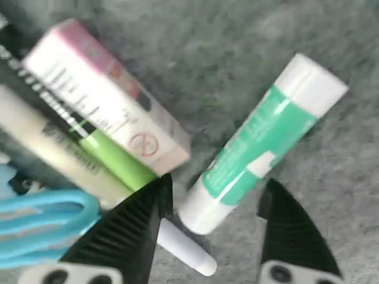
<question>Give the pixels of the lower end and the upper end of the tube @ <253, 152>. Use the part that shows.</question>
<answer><186, 227> and <326, 69></answer>
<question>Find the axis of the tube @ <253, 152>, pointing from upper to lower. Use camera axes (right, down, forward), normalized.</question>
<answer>(-0.53, 0.73, 0.42)</answer>
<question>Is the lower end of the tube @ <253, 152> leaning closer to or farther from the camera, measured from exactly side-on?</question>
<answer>farther</answer>
